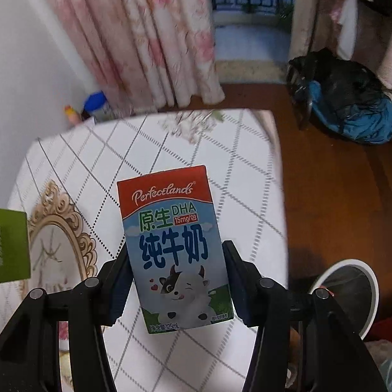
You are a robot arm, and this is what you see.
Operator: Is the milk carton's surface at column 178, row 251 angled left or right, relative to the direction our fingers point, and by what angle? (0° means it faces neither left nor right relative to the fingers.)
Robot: 3° left
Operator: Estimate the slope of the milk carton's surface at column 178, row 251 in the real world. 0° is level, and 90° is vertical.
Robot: 16°
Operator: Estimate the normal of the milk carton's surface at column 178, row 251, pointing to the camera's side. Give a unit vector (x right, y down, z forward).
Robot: x=0.05, y=-0.17, z=-0.98
